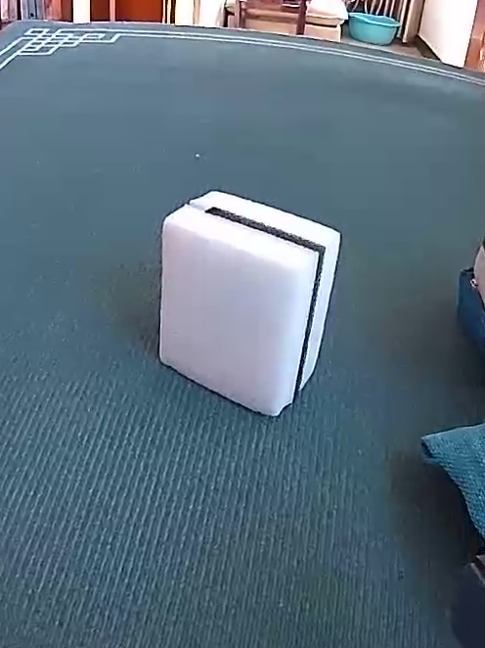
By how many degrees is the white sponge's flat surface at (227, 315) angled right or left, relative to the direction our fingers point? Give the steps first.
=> Normal (right, down, forward): [-0.50, 0.45, -0.74]
Fingers: [-0.06, -0.16, 0.98]
Result: 35° left.
